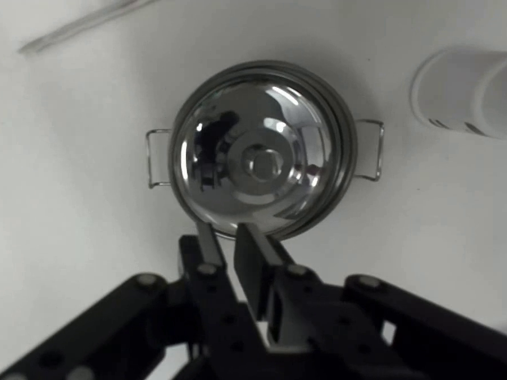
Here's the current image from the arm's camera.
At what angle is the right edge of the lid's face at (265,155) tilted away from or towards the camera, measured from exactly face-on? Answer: 8° away from the camera.
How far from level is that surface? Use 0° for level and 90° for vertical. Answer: 5°.
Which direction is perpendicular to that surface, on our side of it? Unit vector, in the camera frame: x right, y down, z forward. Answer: x=0.11, y=0.19, z=-0.98
